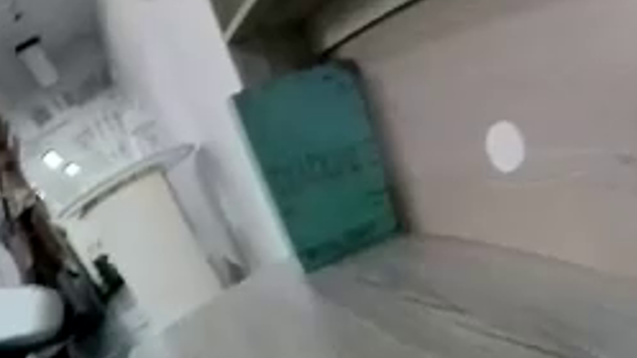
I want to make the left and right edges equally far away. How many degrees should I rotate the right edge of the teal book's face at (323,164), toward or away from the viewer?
Turn it toward the viewer by 21 degrees.

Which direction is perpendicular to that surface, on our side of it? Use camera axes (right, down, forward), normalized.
x=0.34, y=-0.02, z=-0.94

